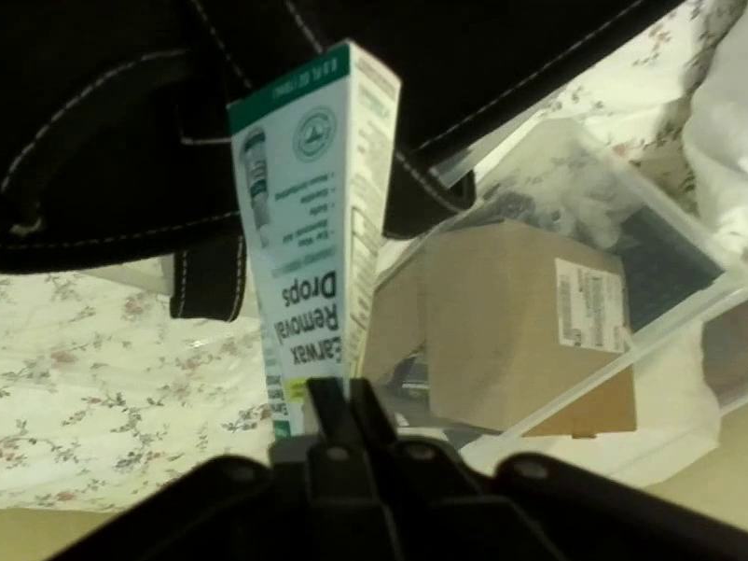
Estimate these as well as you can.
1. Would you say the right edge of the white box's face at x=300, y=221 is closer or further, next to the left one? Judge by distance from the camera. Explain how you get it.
Normal (right, down, forward): [-0.56, 0.00, -0.83]
Result: closer
